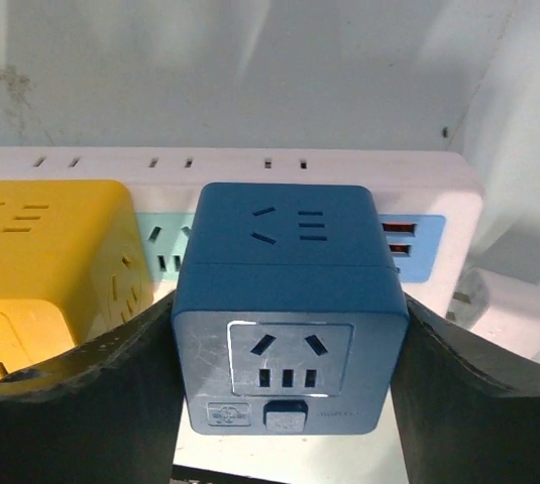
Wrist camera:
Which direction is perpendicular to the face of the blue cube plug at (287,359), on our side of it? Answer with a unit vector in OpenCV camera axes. [-0.01, 0.59, -0.81]
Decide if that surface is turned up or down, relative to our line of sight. down
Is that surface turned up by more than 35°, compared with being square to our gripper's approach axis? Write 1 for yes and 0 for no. 0
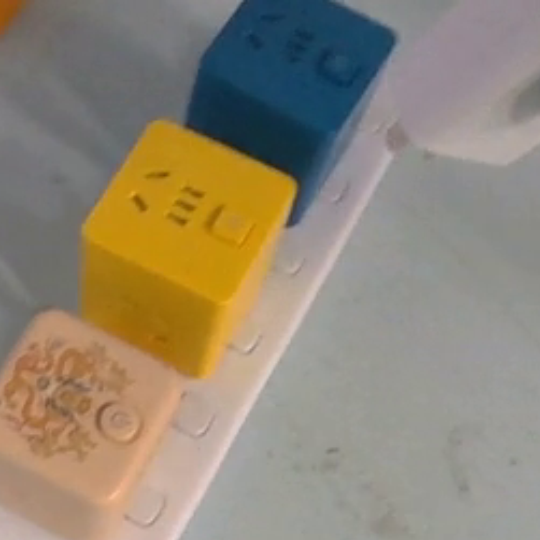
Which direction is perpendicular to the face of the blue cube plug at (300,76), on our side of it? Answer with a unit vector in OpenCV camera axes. [0.21, -0.50, -0.84]
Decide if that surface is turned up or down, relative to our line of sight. up
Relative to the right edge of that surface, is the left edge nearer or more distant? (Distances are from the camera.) nearer
